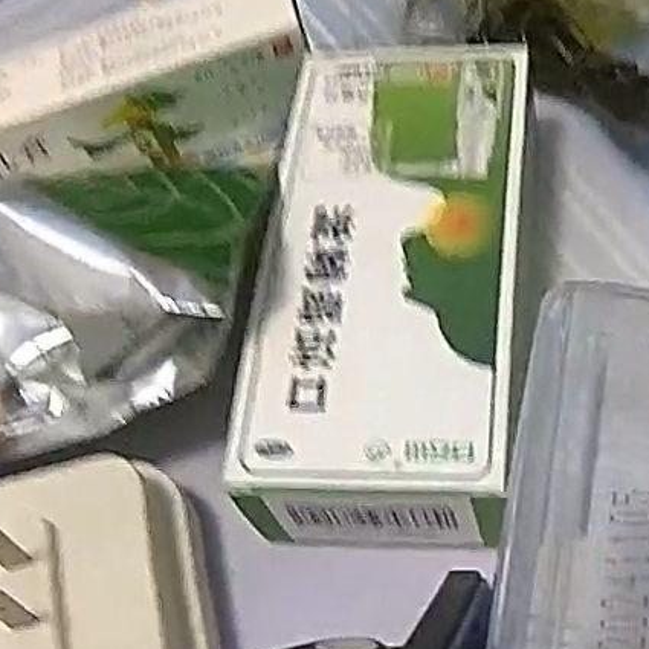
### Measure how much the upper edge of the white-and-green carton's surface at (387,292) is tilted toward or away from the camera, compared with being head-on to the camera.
32° away from the camera

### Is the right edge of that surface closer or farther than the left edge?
closer

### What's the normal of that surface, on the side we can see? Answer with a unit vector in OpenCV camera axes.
[-0.20, -0.50, -0.84]

